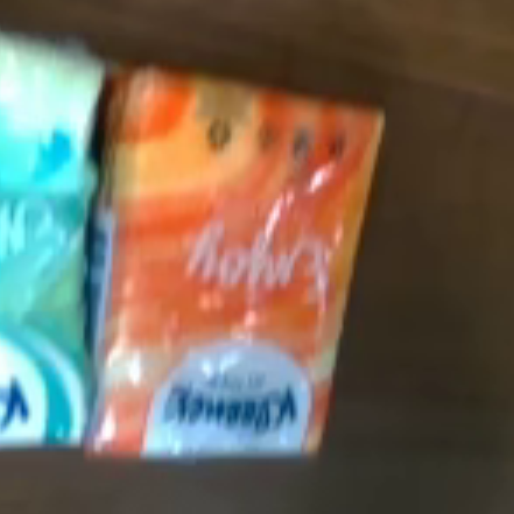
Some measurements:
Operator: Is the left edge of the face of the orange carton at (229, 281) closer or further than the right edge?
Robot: Closer
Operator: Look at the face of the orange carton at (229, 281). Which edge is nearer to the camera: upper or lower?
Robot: The upper edge
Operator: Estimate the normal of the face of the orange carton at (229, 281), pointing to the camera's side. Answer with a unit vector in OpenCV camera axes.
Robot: x=0.42, y=0.25, z=-0.87
